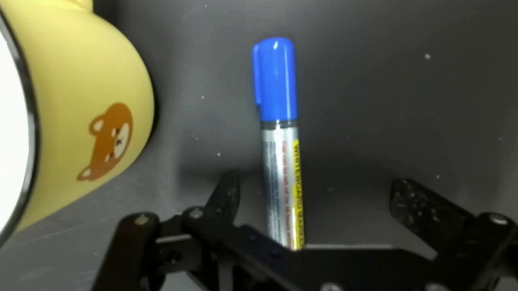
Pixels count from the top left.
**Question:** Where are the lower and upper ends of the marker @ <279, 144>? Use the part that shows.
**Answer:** <286, 250> and <271, 38>

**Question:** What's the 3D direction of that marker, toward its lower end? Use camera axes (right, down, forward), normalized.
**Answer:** [0.08, 0.98, 0.17]

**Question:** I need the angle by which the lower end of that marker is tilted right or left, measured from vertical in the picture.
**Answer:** 4° right.

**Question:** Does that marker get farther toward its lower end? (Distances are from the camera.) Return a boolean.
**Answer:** True

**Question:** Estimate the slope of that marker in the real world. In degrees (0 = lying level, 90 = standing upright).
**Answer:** 0°.

